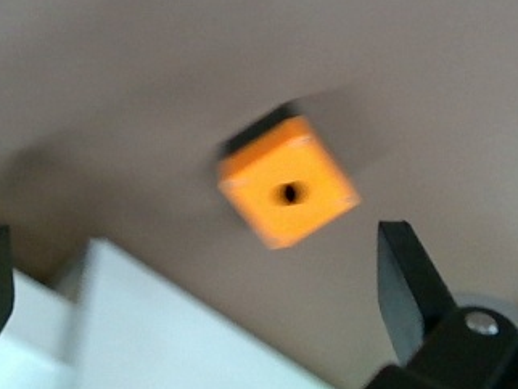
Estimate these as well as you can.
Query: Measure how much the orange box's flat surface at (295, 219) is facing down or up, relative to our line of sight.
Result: down by 36 degrees
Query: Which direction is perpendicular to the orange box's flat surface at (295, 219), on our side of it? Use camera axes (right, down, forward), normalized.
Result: [0.08, 0.55, -0.83]
